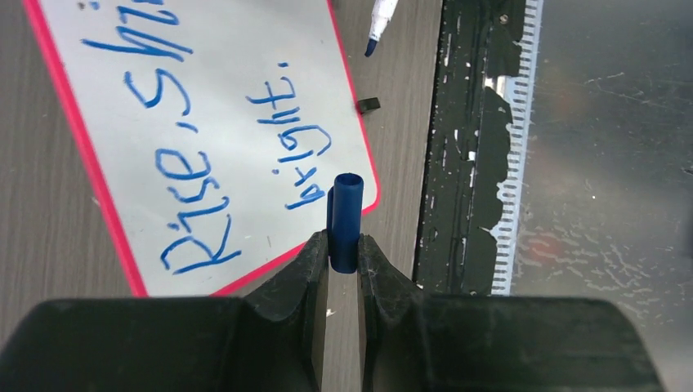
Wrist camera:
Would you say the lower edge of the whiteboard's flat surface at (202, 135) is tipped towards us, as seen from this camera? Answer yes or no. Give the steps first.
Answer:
Normal (right, down, forward): x=0.79, y=-0.15, z=-0.59
Result: Yes.
